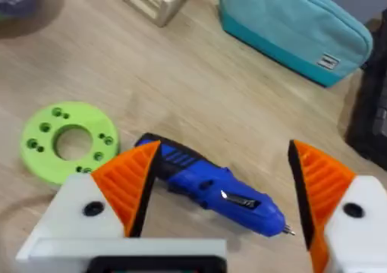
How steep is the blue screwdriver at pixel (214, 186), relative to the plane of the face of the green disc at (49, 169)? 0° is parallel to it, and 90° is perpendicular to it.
7 degrees

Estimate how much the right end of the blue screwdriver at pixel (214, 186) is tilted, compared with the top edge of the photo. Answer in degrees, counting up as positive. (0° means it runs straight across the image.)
-33

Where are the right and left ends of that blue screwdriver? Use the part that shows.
(293, 236) and (139, 138)

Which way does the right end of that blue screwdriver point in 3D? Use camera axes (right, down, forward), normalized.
x=0.83, y=0.55, z=0.03

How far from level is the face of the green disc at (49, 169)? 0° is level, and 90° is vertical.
0 degrees

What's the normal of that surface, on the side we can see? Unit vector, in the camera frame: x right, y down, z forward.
x=0.29, y=-0.19, z=-0.94

